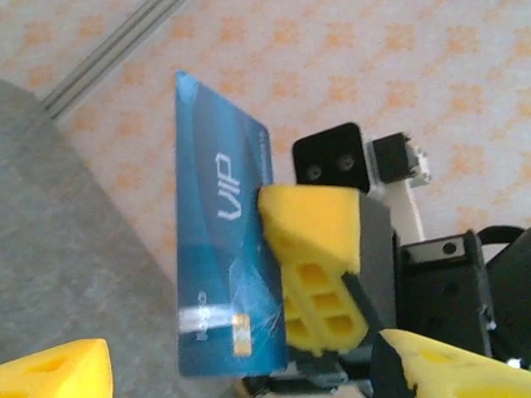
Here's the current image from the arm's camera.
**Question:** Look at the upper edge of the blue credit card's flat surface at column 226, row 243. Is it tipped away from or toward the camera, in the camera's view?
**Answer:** Away from the camera

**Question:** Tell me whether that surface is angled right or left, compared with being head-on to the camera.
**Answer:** Right

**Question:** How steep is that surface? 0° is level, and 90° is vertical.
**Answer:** 36°

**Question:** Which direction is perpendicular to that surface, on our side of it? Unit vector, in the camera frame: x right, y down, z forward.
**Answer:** [0.83, -0.22, -0.51]

